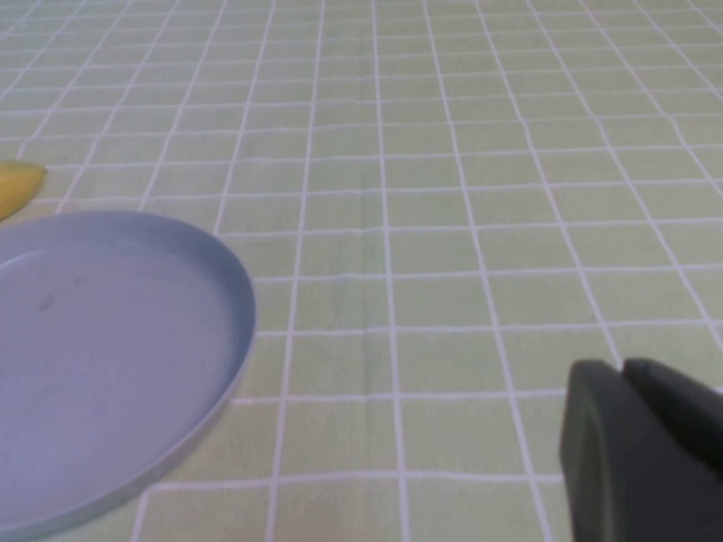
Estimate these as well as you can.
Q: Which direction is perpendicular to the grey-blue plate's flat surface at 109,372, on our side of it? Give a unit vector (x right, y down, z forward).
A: [-0.03, -0.76, -0.65]
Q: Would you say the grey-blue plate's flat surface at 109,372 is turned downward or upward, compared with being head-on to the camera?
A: Up.
